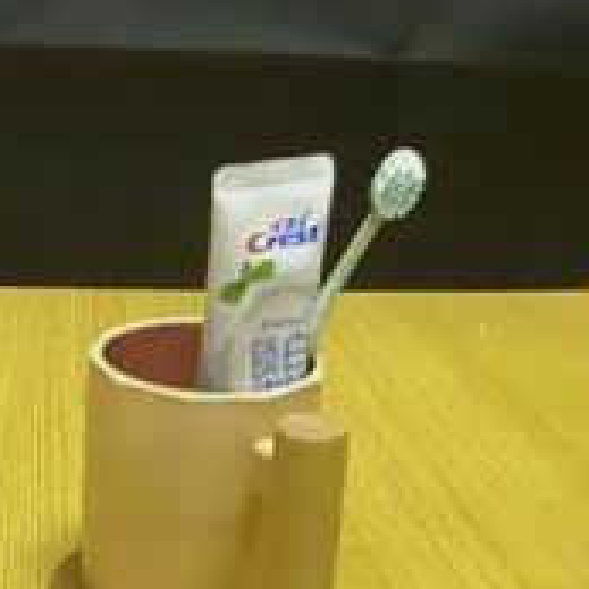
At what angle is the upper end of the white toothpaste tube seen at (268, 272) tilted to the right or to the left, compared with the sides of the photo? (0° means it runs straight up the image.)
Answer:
7° to the right
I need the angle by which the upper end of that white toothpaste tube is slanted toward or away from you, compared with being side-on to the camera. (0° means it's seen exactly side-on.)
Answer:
16° toward me
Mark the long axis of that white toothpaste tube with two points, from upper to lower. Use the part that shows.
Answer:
(282, 150) and (253, 394)
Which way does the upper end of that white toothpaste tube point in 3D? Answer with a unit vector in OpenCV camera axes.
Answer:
[0.11, -0.95, -0.29]
